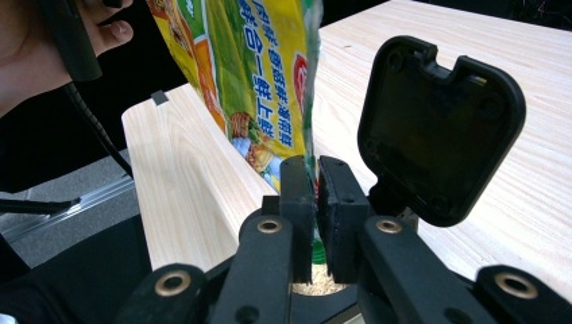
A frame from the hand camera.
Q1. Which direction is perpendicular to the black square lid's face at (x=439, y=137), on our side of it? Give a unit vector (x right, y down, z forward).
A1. (-0.92, 0.20, -0.33)

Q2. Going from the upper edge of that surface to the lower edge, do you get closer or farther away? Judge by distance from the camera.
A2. farther away

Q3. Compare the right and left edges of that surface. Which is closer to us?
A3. the right edge

